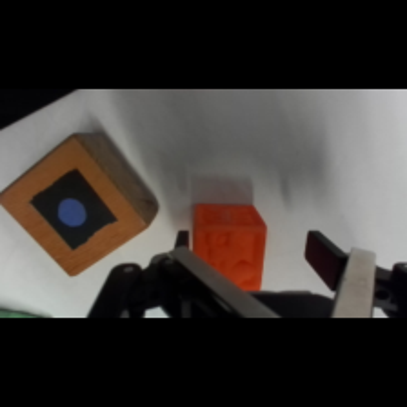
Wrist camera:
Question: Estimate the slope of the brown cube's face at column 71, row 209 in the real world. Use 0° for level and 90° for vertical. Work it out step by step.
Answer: Normal (right, down, forward): x=-0.04, y=0.25, z=-0.97
Up: x=-0.03, y=0.26, z=-0.96
Result: 1 deg

